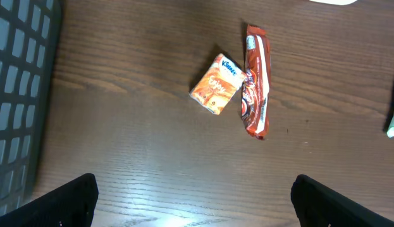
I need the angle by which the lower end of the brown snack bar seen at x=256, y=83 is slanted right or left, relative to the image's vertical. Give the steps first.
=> Ends: lower x=254, y=138; upper x=258, y=24
Result: 2° left
